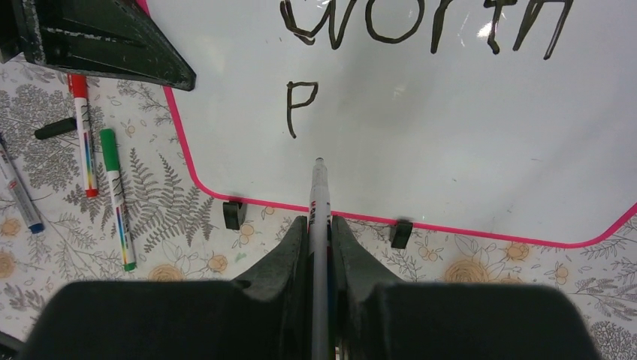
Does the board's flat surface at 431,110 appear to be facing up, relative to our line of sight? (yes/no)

no

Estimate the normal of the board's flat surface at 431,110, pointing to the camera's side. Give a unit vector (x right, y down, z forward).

(-0.17, 0.66, -0.73)

